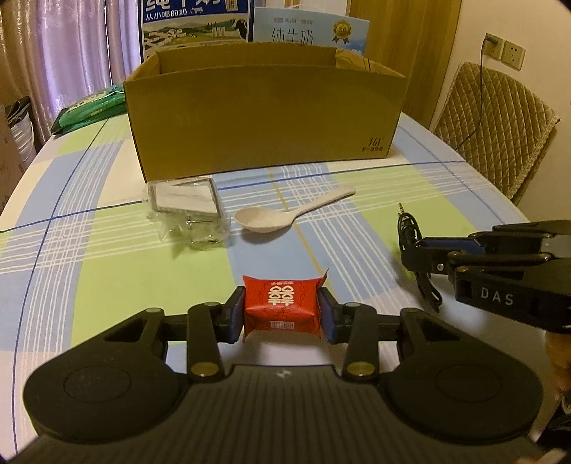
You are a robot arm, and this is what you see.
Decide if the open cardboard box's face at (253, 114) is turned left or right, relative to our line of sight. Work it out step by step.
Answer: Normal (right, down, forward): [0.29, 0.73, -0.62]
Result: right
